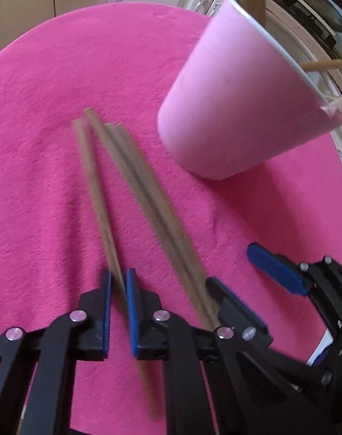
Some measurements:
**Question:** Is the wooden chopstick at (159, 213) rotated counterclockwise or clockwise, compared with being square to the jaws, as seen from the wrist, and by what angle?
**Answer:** Counterclockwise by 30°

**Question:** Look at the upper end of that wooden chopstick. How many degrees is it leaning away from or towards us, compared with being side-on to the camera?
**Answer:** Towards us by 5°

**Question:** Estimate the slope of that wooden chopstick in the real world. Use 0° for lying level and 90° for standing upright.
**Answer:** 0°

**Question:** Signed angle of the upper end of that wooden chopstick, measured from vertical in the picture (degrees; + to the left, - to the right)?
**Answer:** 28

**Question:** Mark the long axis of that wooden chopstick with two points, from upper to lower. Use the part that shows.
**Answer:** (94, 104) and (215, 328)

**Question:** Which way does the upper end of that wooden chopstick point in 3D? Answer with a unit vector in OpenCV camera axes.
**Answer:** (-0.47, -0.88, -0.09)

